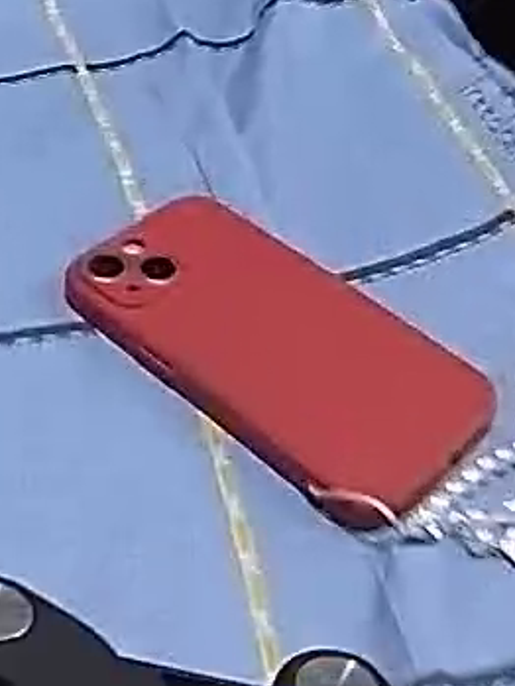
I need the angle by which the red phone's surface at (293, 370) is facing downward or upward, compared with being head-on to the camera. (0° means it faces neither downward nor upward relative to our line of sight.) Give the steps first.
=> Normal (right, down, forward): x=0.12, y=-0.73, z=-0.67
Result: Up by 46°
